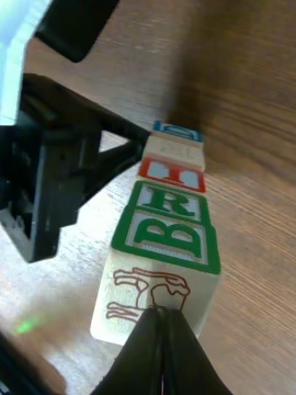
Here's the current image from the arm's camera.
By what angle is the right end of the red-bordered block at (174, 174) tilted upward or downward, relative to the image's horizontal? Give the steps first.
Ends: right (207, 182); left (140, 166)
Result: 14 degrees down

